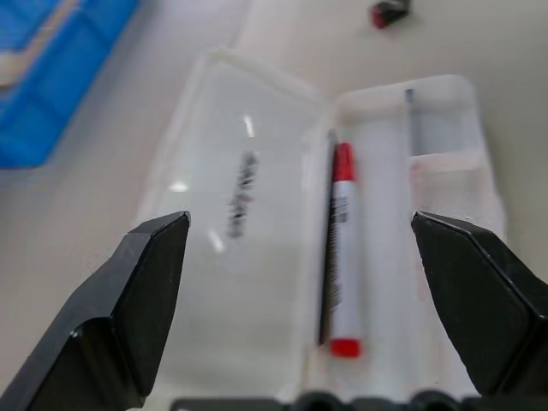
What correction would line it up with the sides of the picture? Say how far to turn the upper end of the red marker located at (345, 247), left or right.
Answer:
Turn it right by 1°.
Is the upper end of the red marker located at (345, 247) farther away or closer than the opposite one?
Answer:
Farther away.
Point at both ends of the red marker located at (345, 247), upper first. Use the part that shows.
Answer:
(344, 143) and (346, 357)
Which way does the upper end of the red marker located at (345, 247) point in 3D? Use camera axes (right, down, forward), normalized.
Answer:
x=0.09, y=-0.88, z=0.46
